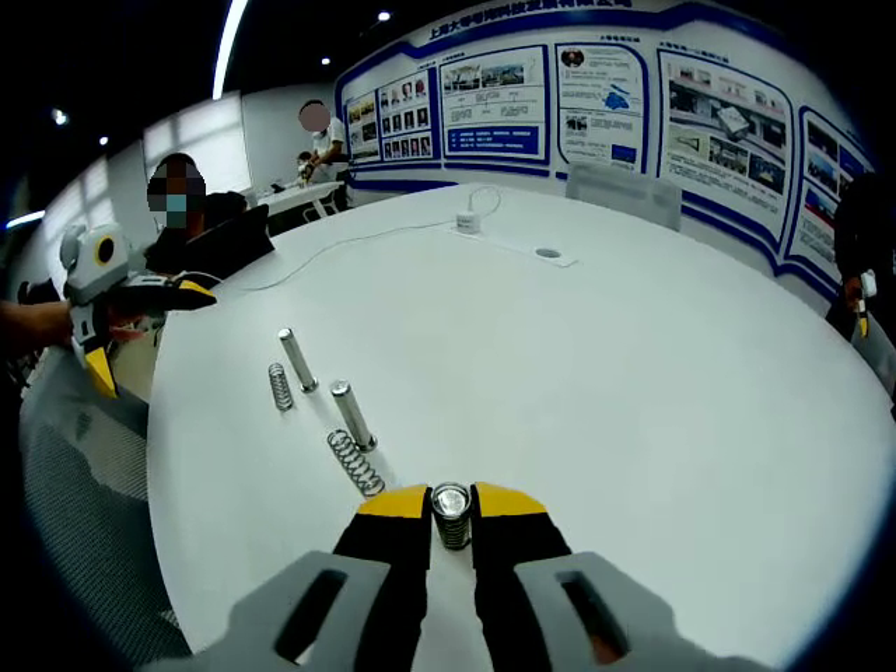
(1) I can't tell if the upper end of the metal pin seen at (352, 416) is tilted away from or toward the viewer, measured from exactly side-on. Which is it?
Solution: Toward.
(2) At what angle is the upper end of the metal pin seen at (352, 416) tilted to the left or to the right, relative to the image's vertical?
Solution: 26 degrees left.
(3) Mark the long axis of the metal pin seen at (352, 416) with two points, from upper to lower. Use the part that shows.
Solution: (336, 380) and (370, 451)
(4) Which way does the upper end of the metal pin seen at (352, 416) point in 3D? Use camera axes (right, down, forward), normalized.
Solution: x=-0.06, y=-0.79, z=-0.60
